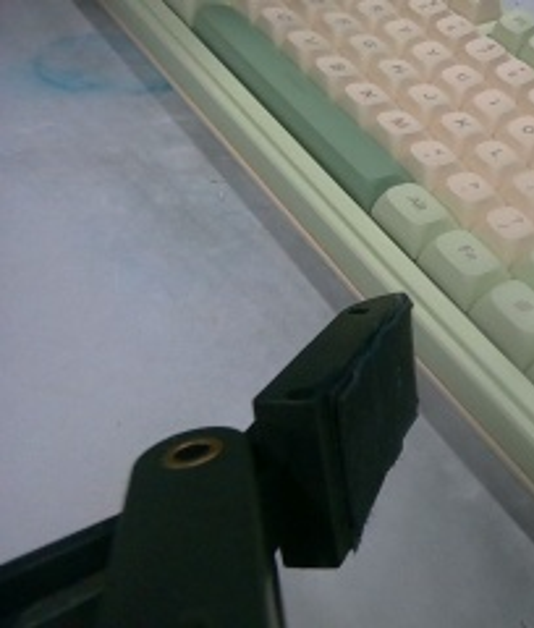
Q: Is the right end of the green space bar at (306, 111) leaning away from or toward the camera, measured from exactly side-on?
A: toward
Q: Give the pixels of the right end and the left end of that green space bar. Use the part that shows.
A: (393, 195) and (199, 9)
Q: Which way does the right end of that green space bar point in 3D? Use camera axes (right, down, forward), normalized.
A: [0.46, 0.64, -0.61]
